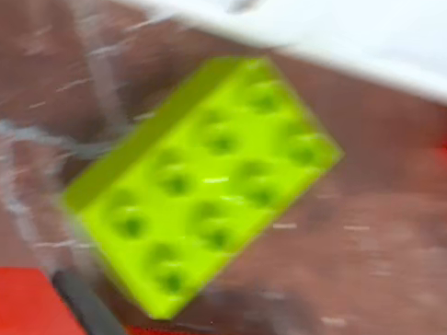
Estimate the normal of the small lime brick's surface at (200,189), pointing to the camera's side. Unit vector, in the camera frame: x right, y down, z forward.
[0.54, 0.11, -0.83]
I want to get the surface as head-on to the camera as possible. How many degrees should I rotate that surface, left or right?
turn it left by 31 degrees
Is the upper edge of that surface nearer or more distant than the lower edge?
nearer
